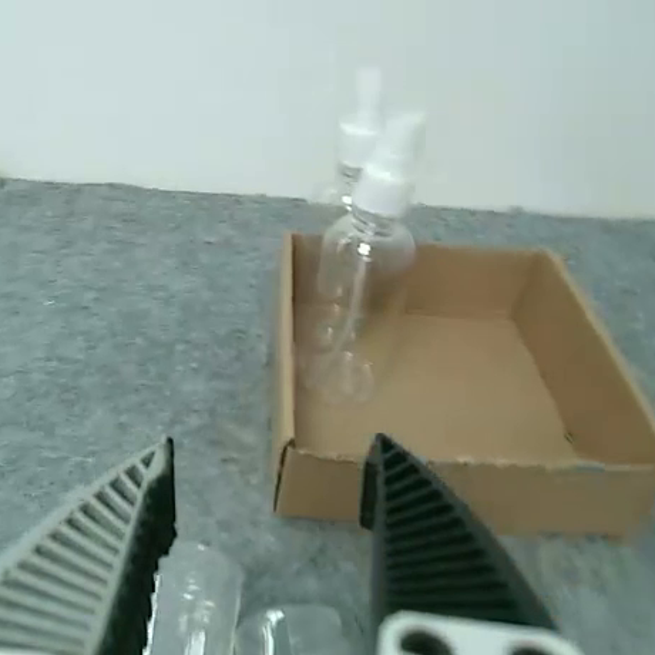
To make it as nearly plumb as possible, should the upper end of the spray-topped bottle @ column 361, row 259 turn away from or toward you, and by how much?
Turn it 7° away from me
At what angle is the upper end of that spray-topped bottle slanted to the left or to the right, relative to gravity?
3° to the right
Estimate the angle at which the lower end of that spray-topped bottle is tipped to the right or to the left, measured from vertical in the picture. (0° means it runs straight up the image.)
17° to the left
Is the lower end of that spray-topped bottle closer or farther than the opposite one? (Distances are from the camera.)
Farther
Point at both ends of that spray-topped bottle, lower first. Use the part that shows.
column 320, row 395 and column 407, row 111
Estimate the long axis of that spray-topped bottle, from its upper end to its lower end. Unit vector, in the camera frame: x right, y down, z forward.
x=-0.18, y=0.64, z=0.75
